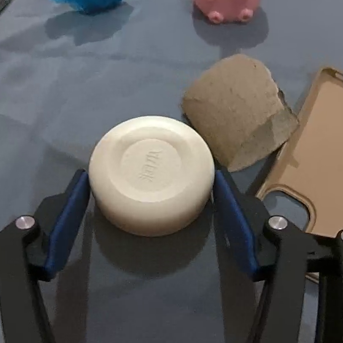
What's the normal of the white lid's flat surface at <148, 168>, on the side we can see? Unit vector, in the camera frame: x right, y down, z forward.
(0.01, -0.40, -0.92)

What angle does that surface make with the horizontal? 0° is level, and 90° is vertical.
5°

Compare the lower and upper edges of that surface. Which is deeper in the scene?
Upper

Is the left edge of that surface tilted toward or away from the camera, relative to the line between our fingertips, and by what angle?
4° away

